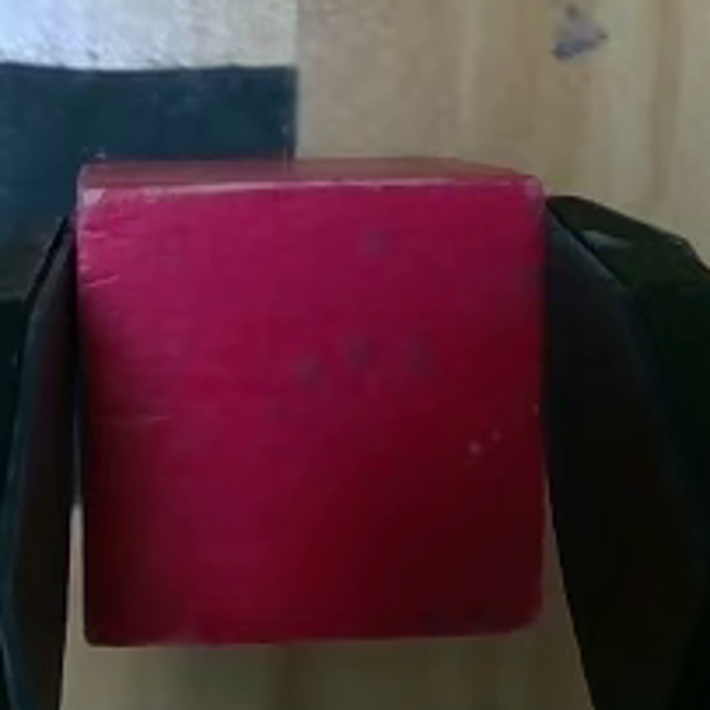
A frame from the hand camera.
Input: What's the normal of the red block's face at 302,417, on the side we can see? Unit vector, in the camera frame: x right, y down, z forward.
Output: x=0.14, y=0.16, z=-0.98
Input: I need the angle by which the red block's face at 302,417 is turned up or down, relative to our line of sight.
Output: 12 degrees down
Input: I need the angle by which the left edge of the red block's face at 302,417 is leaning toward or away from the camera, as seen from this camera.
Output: 6 degrees toward the camera
